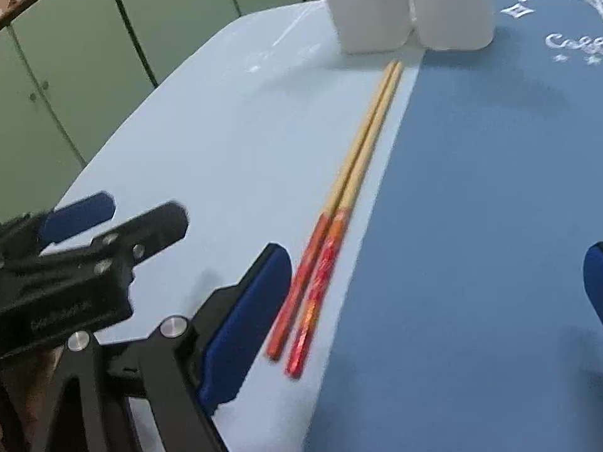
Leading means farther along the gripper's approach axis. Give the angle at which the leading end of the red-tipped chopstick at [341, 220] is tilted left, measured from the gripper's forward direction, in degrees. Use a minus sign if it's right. -7
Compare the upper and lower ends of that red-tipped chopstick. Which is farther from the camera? Upper
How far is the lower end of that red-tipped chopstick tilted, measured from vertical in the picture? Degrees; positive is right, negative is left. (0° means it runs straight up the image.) -19
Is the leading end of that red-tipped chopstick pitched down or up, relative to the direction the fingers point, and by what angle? Up by 27 degrees
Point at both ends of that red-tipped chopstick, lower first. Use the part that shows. [291, 378] and [400, 63]
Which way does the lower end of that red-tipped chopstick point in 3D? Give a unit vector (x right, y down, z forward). (-0.34, 0.79, -0.51)
